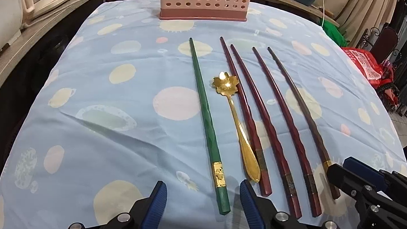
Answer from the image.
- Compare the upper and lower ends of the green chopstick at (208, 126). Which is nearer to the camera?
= Lower
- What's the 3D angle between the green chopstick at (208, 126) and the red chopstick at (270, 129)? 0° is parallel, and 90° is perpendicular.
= 1°
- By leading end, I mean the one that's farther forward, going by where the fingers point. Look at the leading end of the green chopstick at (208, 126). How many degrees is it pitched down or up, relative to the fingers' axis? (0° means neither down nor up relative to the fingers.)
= Up by 44°
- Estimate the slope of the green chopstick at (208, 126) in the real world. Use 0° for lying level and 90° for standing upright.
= 1°
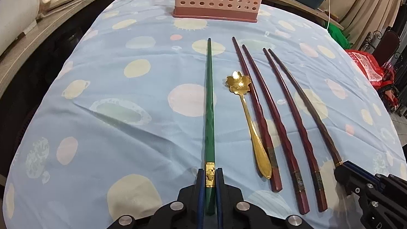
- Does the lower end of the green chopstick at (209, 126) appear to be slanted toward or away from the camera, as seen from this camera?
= Toward
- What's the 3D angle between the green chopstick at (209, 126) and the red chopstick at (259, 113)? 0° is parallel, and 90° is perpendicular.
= 5°
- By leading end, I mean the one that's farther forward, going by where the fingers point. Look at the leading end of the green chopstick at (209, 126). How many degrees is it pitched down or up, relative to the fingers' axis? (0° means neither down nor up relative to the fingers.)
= Up by 42°
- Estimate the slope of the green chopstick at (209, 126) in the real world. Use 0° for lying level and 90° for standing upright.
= 1°
